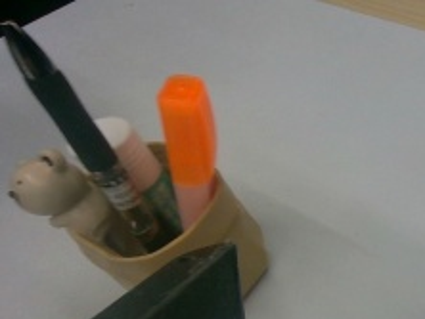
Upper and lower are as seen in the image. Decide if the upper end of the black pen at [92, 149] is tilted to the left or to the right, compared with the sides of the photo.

Left.

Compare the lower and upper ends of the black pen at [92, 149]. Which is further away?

Lower.

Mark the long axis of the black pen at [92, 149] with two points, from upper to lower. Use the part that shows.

[5, 22] and [157, 247]

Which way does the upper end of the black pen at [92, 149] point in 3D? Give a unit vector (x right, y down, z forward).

x=-0.26, y=-0.76, z=-0.59

